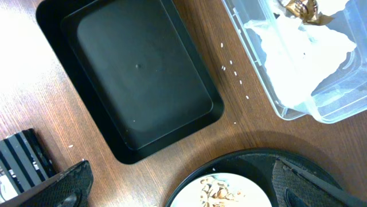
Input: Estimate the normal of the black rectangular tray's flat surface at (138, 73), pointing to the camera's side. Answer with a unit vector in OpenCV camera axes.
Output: (0.03, 0.08, -1.00)
